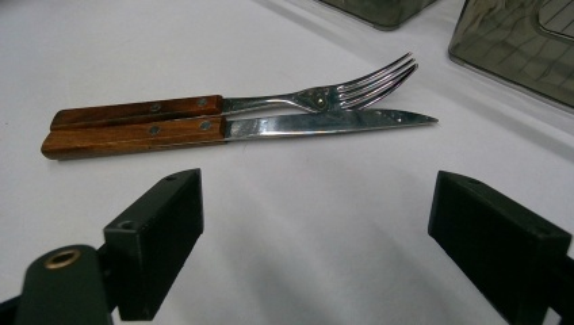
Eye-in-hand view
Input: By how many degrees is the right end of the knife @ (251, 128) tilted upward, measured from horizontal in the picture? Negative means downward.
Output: 5
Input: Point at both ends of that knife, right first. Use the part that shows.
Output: (436, 114) and (40, 145)
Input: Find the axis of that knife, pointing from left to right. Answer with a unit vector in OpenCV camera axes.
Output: [1.00, -0.08, 0.00]
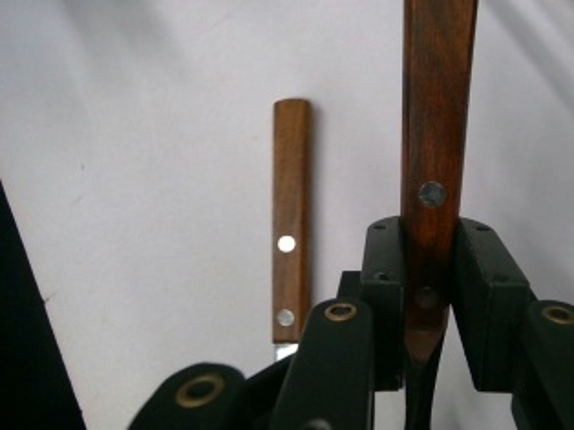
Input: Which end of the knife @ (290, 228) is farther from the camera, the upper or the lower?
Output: The upper end
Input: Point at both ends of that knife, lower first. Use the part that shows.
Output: (288, 359) and (293, 98)
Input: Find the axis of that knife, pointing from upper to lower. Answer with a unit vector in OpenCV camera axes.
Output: [-0.02, 0.98, -0.20]
